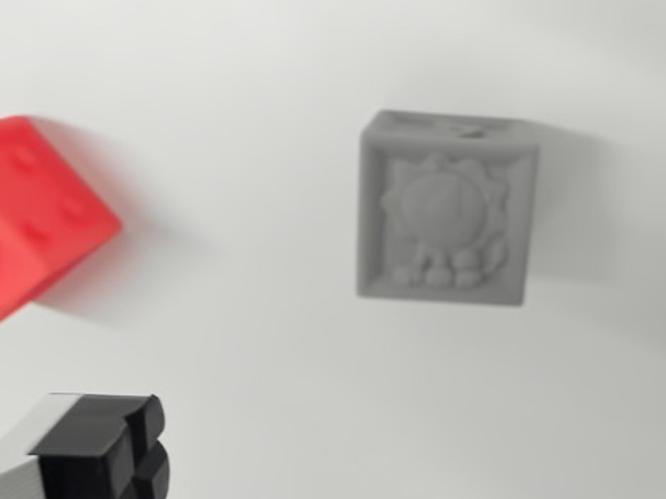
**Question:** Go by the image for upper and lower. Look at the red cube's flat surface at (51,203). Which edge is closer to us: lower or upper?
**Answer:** the lower edge

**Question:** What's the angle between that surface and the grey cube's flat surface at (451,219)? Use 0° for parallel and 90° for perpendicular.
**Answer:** 88 deg

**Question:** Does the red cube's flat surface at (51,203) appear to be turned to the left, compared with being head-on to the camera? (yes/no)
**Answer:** no

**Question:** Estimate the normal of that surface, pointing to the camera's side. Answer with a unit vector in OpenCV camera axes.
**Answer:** (0.76, -0.57, -0.32)

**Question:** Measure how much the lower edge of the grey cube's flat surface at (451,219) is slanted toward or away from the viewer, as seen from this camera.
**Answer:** 13 deg away from the viewer

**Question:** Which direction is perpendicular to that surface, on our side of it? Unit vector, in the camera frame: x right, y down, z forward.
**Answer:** (-0.15, 0.27, -0.95)

